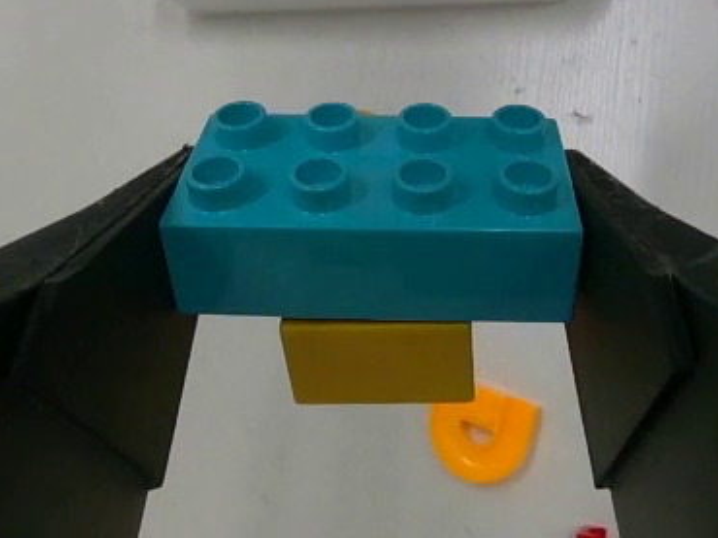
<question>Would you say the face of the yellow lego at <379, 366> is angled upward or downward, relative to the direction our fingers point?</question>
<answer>up</answer>
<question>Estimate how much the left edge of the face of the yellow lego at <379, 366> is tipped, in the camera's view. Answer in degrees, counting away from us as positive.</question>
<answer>6</answer>
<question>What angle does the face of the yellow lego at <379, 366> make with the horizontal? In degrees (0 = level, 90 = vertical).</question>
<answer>54 deg</answer>
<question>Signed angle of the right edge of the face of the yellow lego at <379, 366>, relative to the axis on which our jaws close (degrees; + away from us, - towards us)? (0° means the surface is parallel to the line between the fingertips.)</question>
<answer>-2</answer>
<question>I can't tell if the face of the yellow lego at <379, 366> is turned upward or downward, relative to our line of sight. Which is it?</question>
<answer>down</answer>
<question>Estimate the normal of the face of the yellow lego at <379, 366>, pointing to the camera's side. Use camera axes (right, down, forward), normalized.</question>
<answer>(-0.08, 0.71, -0.70)</answer>
